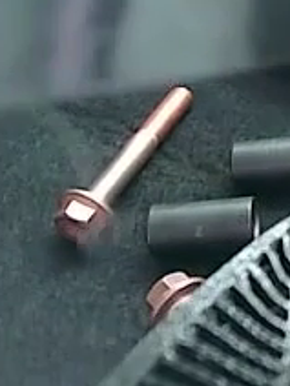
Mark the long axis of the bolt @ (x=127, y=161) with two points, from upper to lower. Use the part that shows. (x=187, y=89) and (x=64, y=238)
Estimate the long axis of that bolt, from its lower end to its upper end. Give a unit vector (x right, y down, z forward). [0.47, -0.67, 0.58]
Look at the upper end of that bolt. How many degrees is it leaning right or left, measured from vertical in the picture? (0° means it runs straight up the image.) Right by 39°
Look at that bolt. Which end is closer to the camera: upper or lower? The lower end
